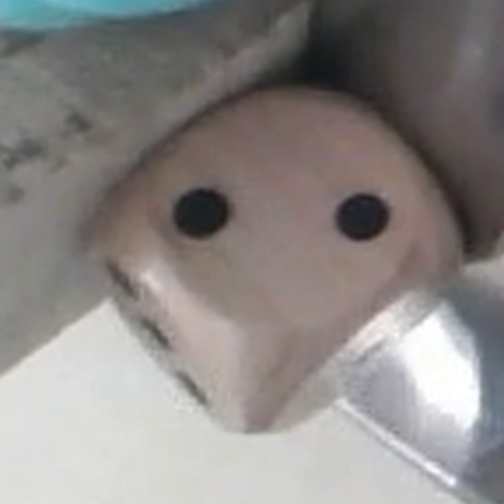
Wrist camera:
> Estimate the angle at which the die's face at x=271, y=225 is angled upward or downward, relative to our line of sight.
up by 12 deg
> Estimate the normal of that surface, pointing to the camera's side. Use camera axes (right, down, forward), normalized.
(-0.07, -0.19, -0.98)
